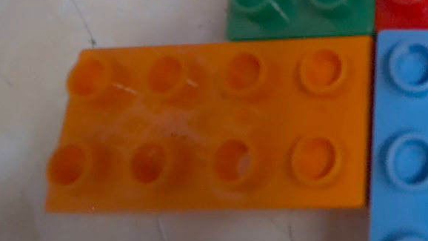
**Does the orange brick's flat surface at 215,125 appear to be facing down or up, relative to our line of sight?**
Up.

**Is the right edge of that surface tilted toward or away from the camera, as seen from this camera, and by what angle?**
33° toward.

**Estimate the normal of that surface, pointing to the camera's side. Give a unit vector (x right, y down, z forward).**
x=-0.55, y=-0.14, z=-0.82

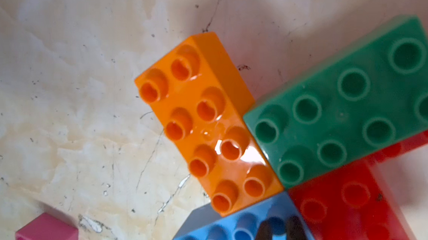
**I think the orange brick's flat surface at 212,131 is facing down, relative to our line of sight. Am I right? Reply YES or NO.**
YES

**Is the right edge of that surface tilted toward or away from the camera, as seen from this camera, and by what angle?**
26° toward.

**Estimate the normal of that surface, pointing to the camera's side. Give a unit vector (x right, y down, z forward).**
x=-0.40, y=0.35, z=-0.85

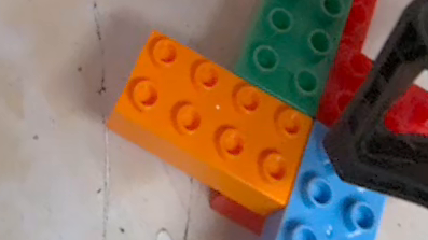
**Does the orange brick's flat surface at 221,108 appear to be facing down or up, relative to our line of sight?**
Up.

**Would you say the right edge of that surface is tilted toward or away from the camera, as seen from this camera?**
Away.

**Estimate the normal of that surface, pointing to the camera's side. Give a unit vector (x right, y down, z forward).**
x=0.28, y=-0.28, z=-0.92

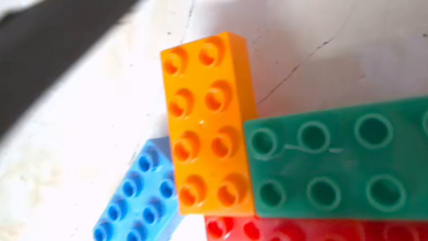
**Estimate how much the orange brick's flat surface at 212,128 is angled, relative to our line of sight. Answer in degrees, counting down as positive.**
3

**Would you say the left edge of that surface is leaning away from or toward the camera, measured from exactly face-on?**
Away.

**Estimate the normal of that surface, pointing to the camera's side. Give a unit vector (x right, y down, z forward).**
x=-0.42, y=0.02, z=-0.91

